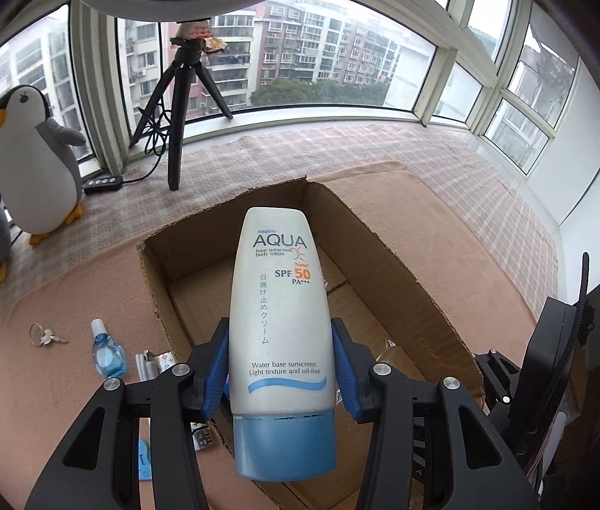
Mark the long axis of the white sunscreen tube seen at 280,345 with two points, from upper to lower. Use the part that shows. 274,206 and 288,480
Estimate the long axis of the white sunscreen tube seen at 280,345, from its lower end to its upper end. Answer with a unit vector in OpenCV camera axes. (-0.09, -0.84, 0.54)
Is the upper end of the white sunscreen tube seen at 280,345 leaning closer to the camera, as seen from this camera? no
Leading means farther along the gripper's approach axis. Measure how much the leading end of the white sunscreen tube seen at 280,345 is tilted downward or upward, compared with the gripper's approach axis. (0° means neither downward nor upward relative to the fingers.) up by 43°
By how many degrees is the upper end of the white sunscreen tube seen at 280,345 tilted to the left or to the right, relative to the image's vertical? left by 3°
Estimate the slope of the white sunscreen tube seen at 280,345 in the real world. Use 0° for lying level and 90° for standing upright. 3°
